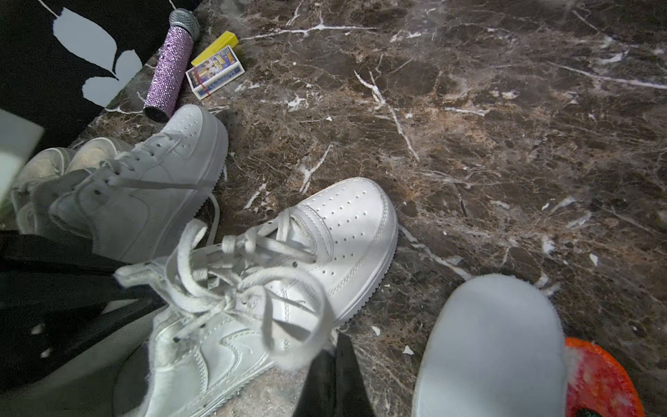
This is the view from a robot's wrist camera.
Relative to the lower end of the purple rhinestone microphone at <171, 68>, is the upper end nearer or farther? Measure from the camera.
Farther.
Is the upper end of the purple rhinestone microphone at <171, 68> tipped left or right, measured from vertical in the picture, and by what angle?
17 deg right.
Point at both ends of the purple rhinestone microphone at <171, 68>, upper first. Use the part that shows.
<189, 10> and <155, 121>
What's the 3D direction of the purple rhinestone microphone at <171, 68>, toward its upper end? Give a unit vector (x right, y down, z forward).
x=-0.04, y=-0.91, z=0.40
